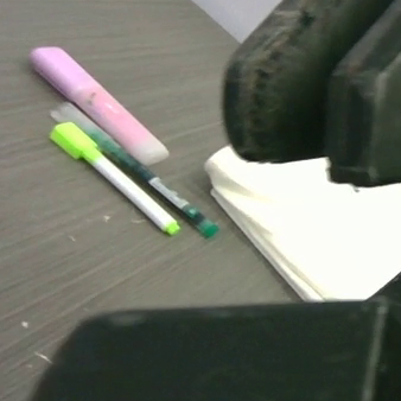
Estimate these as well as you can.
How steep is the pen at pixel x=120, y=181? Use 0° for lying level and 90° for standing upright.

1°.

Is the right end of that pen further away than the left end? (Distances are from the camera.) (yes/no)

No.

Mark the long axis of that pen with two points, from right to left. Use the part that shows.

x=177, y=231 and x=56, y=125

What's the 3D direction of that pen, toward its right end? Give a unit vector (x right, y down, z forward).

(0.67, 0.68, -0.28)

